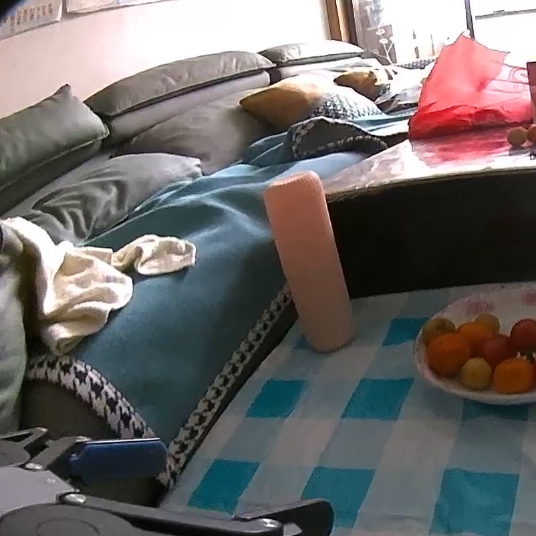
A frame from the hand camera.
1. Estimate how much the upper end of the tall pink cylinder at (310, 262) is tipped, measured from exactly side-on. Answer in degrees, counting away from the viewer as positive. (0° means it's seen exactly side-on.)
-18
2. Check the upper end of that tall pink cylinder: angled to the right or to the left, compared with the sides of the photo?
Left
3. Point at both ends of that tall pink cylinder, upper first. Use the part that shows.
(290, 173) and (335, 351)
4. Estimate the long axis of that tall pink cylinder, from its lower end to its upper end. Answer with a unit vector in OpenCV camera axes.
[-0.31, -0.91, -0.29]
